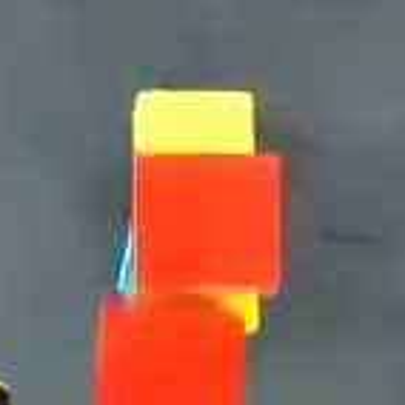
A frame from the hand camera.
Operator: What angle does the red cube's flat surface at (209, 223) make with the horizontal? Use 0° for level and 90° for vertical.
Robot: 4 degrees
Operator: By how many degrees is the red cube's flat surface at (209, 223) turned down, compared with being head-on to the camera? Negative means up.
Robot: 2
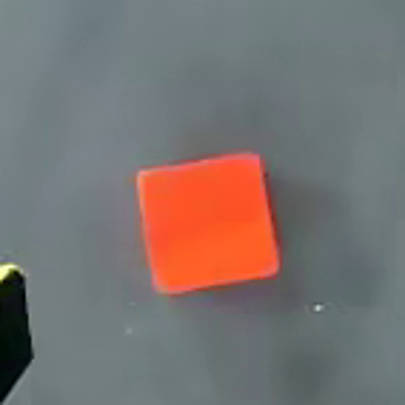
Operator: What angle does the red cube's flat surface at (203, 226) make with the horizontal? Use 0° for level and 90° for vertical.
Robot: 0 degrees
